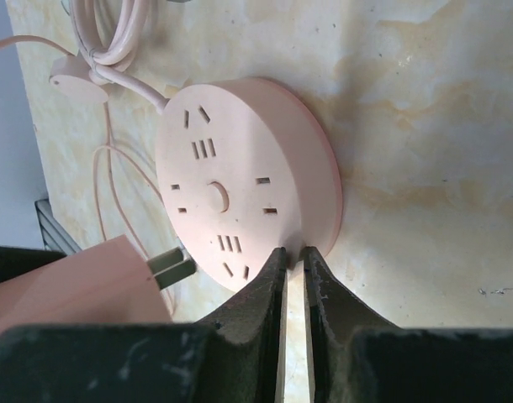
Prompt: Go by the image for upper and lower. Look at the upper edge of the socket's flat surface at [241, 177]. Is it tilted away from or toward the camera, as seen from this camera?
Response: Toward

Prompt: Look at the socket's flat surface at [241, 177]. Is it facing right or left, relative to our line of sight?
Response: Left

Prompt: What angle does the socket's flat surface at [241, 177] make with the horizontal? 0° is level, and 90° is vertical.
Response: 3 degrees

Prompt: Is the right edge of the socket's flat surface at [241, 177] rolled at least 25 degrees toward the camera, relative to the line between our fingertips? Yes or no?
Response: Yes

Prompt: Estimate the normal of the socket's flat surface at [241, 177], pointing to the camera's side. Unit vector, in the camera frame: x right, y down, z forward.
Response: [-0.71, 0.30, -0.64]

